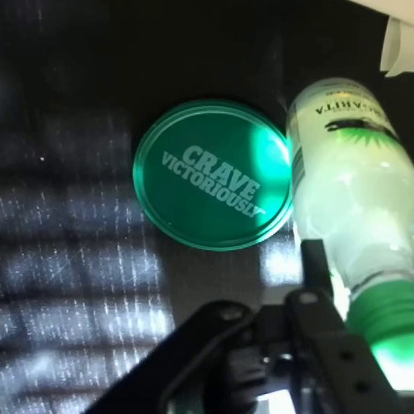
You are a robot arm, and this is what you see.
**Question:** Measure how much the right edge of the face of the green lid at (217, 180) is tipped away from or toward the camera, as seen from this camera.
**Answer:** 5 degrees toward.

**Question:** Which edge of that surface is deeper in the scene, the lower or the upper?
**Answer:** Lower.

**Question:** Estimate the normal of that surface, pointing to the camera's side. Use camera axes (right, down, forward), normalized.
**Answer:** (-0.09, 0.49, -0.86)

